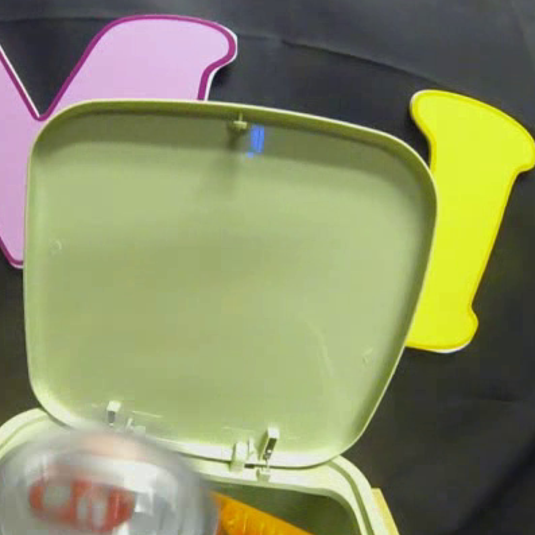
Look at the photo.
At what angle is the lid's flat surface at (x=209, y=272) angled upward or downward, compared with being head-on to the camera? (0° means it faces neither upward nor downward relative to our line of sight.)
13° down
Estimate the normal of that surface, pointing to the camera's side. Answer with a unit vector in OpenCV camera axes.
[0.08, 0.21, -0.97]
